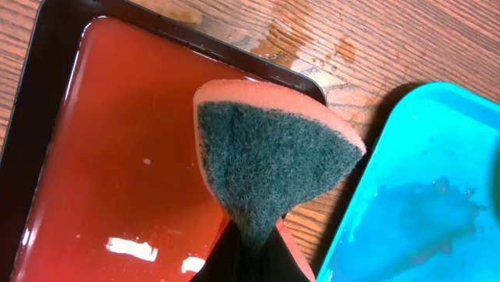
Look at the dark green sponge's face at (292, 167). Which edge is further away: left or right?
Right.
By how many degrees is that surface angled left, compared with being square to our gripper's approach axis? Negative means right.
-12
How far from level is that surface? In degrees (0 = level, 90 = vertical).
6 deg.
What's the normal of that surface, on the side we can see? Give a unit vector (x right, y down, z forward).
x=0.19, y=0.05, z=-0.98
